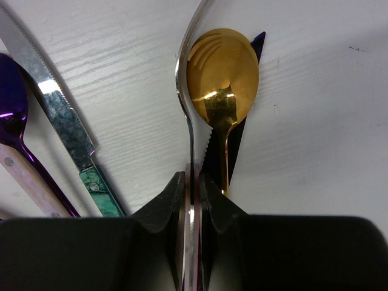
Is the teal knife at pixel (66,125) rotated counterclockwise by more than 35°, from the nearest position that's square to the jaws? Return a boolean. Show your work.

Ends: upper (0,3); lower (116,219)
Axis, lower to upper (right, down, forward): [-0.39, -0.90, -0.21]
Fingers: [0.00, -0.76, 0.65]
Result: false

